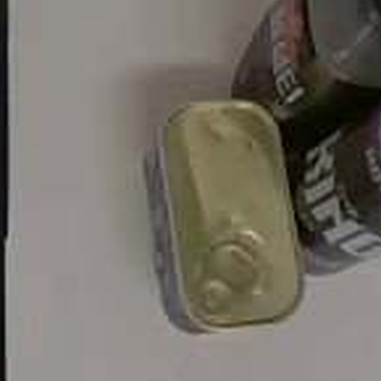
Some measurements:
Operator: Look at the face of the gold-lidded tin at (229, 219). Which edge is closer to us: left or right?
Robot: the left edge
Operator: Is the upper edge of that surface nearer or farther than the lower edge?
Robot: farther
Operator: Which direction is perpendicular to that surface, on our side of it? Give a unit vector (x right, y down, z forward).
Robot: [0.18, -0.19, -0.97]
